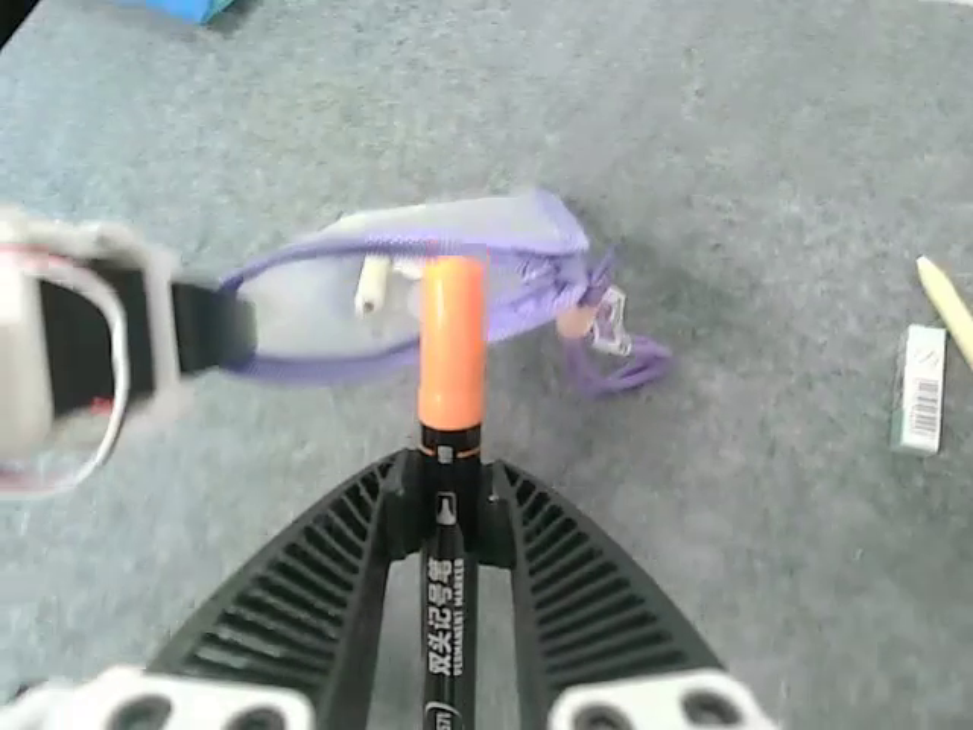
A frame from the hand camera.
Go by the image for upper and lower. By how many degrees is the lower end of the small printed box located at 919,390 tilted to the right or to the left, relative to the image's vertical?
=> 6° to the left.
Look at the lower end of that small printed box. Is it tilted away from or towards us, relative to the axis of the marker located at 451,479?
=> Towards us.
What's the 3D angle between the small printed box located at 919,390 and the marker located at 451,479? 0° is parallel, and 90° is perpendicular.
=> 24°.
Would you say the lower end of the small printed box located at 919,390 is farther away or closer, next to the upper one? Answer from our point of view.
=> Closer.
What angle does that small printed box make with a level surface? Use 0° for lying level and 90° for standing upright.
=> 0°.
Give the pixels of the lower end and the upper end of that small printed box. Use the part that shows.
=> 913,453 and 925,326
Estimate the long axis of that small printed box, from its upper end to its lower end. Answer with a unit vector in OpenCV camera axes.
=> (-0.28, 0.92, -0.29)
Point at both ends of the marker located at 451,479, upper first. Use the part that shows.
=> 456,257 and 445,729
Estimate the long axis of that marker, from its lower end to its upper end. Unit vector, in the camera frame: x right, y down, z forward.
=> (0.02, -1.00, -0.02)
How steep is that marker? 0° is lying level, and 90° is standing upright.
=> 21°.
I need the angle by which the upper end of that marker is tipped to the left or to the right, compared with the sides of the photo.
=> 1° to the right.
